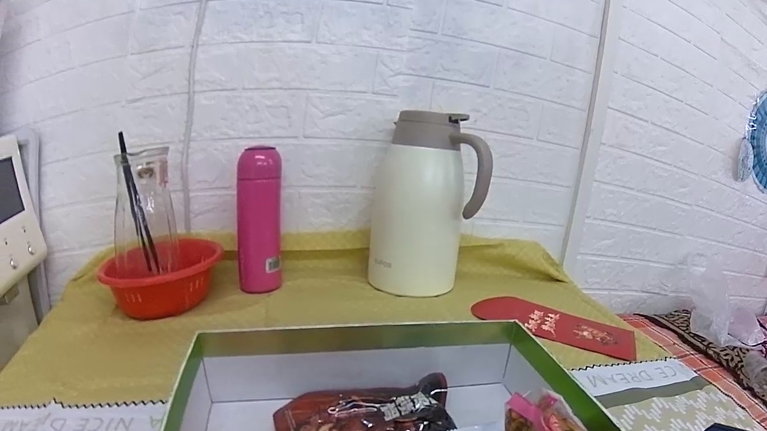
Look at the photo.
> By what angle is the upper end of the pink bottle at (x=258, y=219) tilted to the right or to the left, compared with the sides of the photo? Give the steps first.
Ends: upper (x=261, y=145); lower (x=259, y=292)
Result: to the right by 1°
